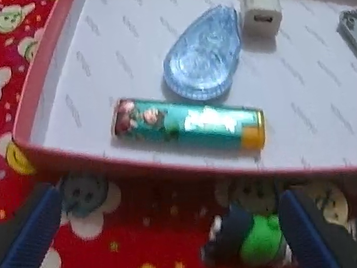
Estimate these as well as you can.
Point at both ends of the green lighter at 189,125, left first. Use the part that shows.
113,116 and 265,133

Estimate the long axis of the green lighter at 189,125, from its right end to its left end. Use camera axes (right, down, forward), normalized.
[-0.99, -0.12, 0.03]

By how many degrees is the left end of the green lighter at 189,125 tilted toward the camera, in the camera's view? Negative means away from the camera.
0

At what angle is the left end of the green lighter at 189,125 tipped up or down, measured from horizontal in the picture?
7 deg up

